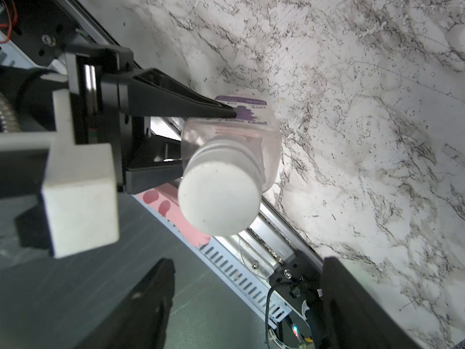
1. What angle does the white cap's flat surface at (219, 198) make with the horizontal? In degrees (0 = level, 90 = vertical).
12°
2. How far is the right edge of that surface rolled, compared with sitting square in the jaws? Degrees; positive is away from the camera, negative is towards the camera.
-1
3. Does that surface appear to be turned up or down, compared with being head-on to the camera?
down
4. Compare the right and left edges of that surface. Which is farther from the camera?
the left edge
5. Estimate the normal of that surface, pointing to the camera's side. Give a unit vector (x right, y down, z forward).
x=-0.10, y=0.51, z=-0.85
